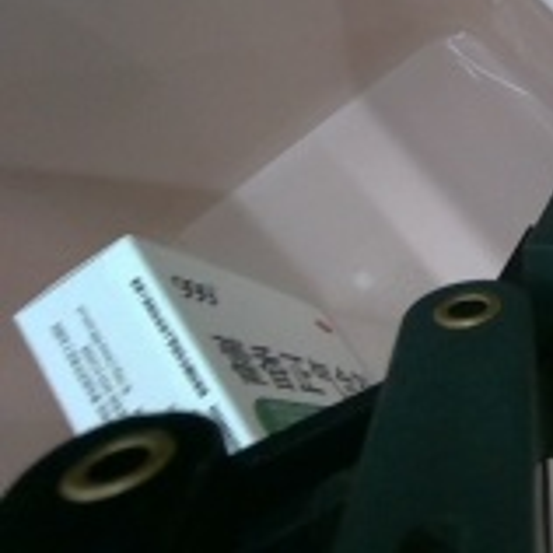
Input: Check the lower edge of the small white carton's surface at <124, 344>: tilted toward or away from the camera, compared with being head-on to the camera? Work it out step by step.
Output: Normal (right, down, forward): [-0.51, -0.24, -0.82]
Result: toward
